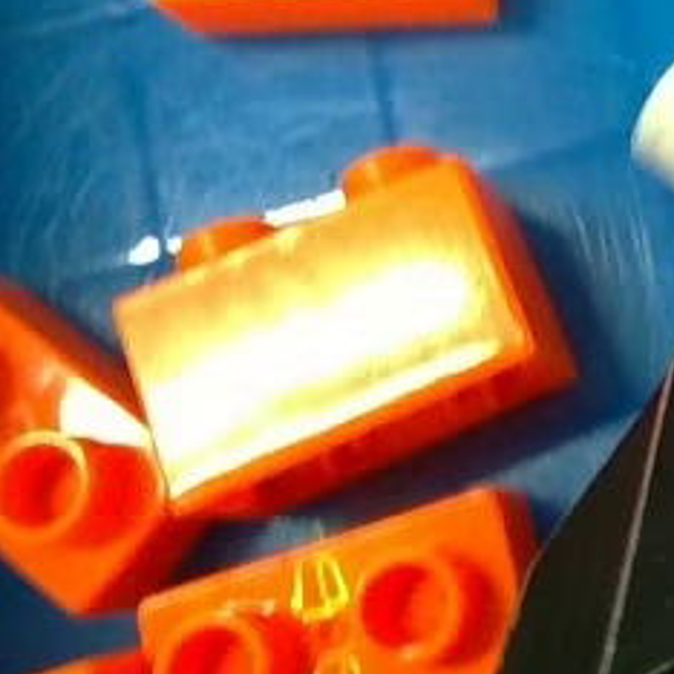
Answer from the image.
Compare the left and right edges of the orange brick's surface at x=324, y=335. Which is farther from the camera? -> the left edge
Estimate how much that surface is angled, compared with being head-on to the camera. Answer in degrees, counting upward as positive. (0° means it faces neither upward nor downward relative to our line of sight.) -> 8
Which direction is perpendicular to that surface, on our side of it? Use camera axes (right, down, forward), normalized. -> (-0.38, -0.13, -0.92)
